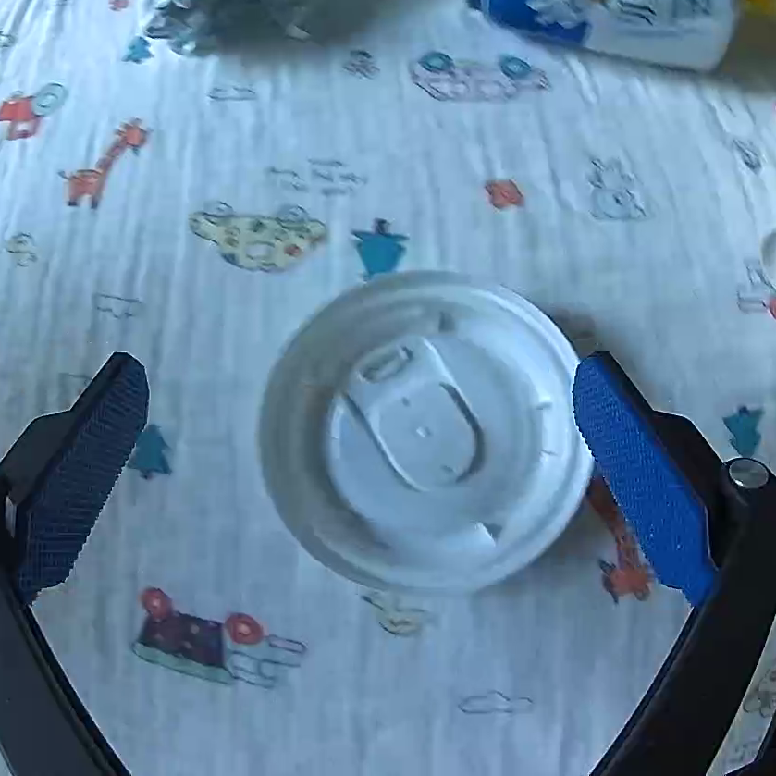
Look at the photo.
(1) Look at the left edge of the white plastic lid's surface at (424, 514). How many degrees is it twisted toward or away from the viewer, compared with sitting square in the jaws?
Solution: away from the viewer by 6°
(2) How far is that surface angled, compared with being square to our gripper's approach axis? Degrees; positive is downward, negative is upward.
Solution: -39
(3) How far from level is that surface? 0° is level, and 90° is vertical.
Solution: 6°
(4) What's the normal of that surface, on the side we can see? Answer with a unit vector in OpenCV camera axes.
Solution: [-0.04, -0.09, -0.99]
